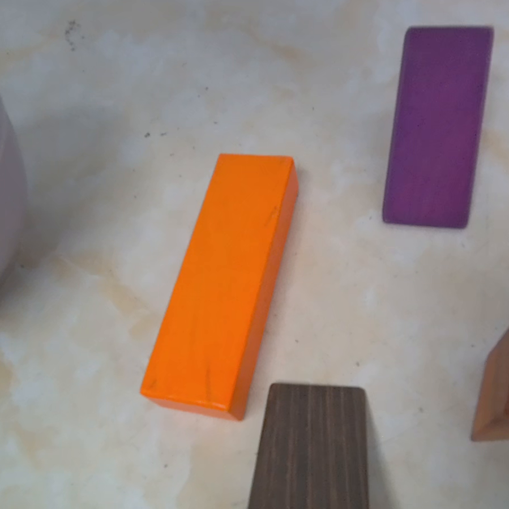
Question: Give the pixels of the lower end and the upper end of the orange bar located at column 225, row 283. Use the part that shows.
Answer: column 188, row 412 and column 263, row 145

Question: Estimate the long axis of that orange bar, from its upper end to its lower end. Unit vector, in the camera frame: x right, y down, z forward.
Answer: [-0.25, 0.83, -0.51]

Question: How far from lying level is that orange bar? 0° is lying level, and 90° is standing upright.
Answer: 1 deg

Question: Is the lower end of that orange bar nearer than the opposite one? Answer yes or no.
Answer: Yes

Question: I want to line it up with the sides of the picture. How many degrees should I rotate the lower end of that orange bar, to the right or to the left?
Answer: Turn it right by 16 deg

